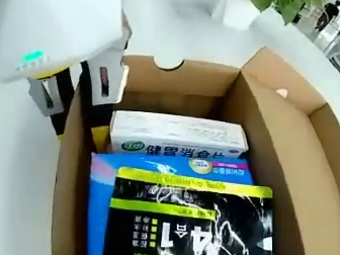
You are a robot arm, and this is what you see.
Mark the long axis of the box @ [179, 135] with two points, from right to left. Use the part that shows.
[247, 143] and [110, 132]
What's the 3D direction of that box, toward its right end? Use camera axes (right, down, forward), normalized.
x=0.99, y=0.09, z=0.14
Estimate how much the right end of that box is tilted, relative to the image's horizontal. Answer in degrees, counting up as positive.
-5
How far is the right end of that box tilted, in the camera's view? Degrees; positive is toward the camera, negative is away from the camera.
-12
